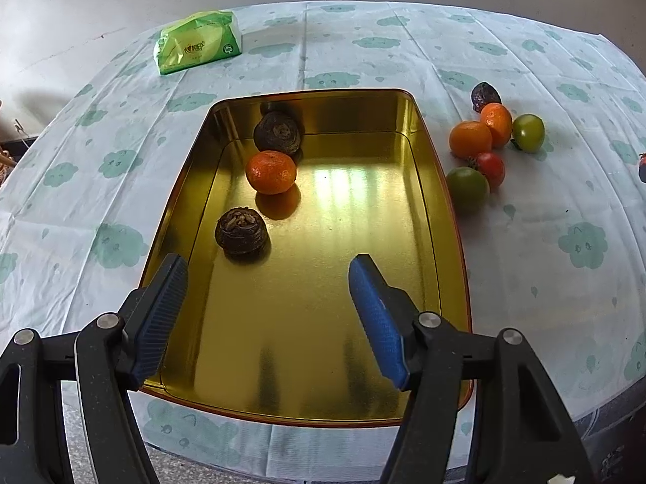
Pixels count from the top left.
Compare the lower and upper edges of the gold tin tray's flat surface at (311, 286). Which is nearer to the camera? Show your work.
Normal (right, down, forward): x=-0.04, y=-0.49, z=-0.87
Result: lower
